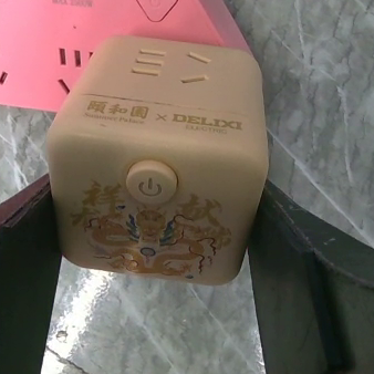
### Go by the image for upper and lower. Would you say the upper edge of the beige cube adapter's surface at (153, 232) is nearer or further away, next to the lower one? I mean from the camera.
nearer

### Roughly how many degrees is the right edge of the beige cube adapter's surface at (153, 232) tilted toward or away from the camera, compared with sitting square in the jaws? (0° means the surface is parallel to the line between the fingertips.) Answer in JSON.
{"direction": "toward", "degrees": 4}

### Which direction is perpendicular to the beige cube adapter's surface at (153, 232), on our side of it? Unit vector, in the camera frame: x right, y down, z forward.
[-0.06, 0.65, -0.76]

